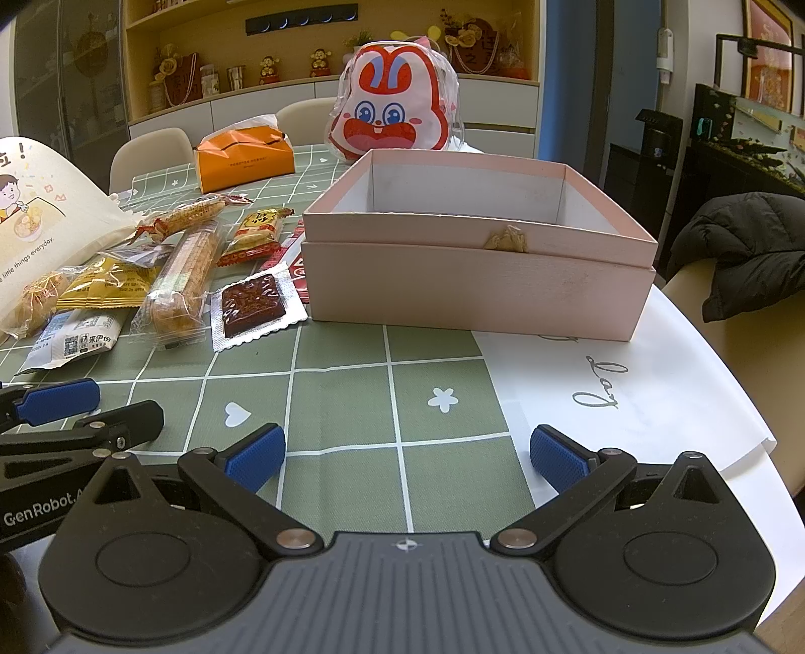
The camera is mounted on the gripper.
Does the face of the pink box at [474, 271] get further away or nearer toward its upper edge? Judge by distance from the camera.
nearer
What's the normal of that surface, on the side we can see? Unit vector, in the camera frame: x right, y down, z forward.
[-0.11, 0.54, -0.84]
